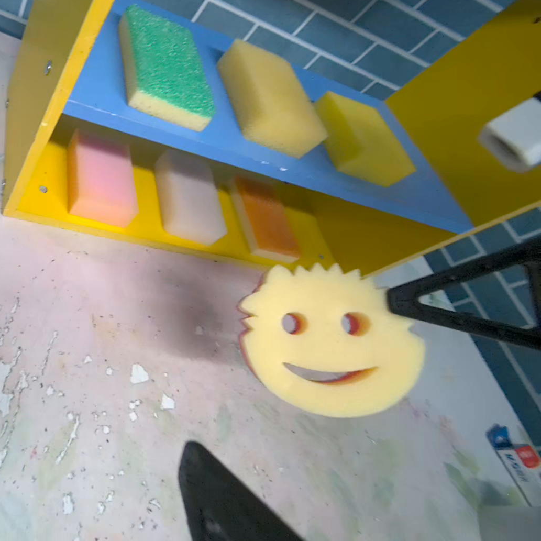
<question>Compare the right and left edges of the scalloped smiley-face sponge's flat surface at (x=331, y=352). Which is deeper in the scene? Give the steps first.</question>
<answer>Normal (right, down, forward): (0.30, -0.02, -0.95)
Result: right</answer>
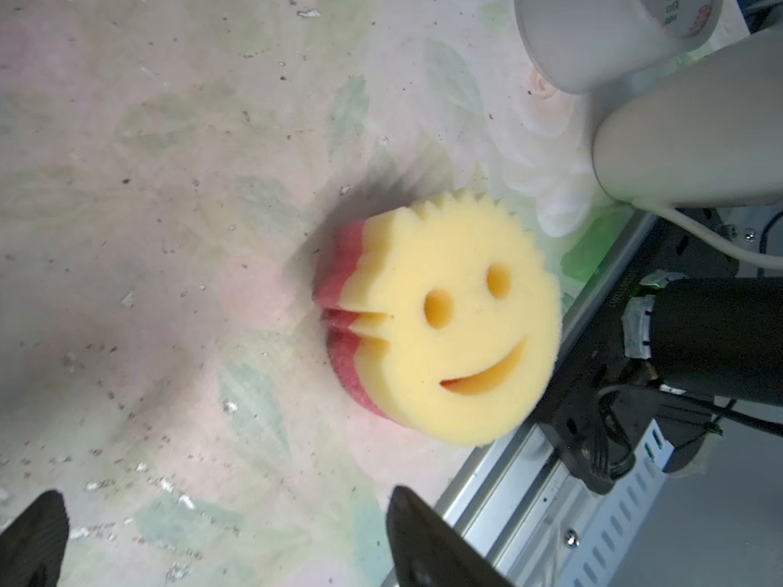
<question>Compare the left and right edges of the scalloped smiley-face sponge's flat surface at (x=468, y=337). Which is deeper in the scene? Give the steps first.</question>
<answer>Normal (right, down, forward): (0.65, 0.01, -0.76)
Result: right</answer>
